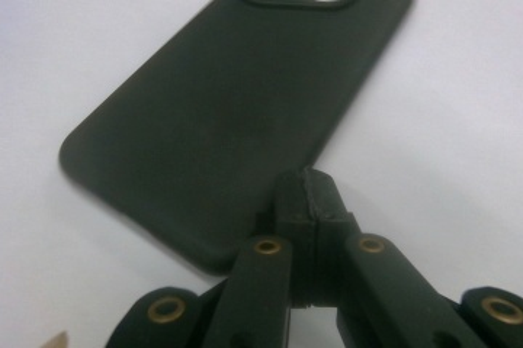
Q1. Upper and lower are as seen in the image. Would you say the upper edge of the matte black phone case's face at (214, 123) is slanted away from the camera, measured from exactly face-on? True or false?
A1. True

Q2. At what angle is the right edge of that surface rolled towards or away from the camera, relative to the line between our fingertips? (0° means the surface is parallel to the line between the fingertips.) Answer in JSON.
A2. {"direction": "away", "degrees": 3}

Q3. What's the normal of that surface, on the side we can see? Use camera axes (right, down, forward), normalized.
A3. [0.03, -0.40, -0.92]

